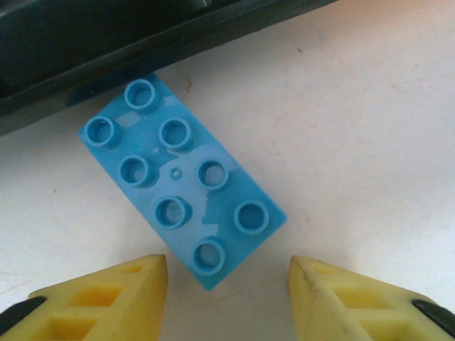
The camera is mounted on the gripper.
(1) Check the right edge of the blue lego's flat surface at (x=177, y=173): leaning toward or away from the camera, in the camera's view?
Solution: Toward
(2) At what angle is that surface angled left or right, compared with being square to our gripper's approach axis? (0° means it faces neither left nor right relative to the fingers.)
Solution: 6° left
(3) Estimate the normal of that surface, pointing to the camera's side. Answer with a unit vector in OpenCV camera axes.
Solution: (-0.09, -0.10, -0.99)
